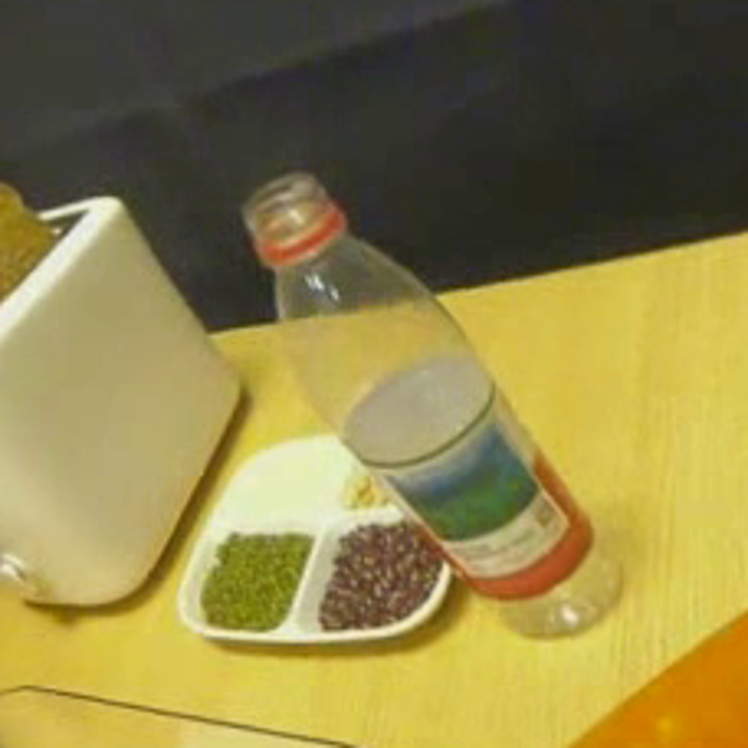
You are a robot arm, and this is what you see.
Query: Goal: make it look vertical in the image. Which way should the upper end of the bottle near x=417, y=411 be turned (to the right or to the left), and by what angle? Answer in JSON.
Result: {"turn": "right", "degrees": 36}
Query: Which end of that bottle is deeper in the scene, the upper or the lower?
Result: lower
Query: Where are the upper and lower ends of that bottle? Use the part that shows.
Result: x=269, y=184 and x=592, y=623
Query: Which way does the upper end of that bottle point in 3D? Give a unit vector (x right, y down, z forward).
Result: [-0.49, -0.78, -0.38]
